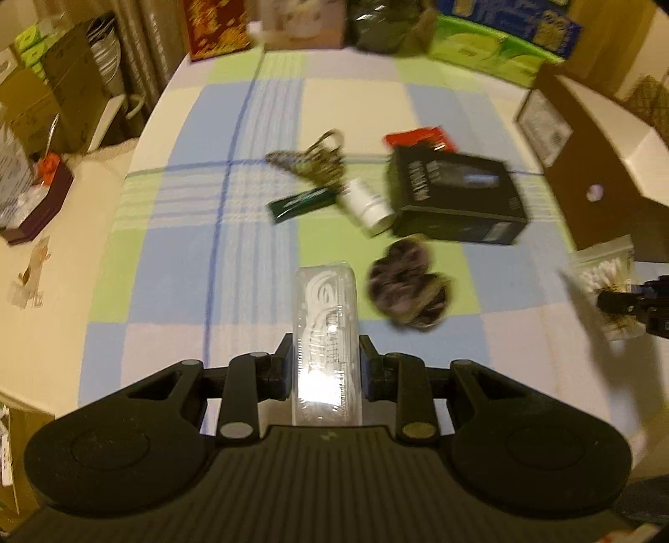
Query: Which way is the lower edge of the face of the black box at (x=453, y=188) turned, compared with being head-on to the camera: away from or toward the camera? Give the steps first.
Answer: Normal (right, down, forward): (0.06, -0.43, -0.90)
Result: Toward
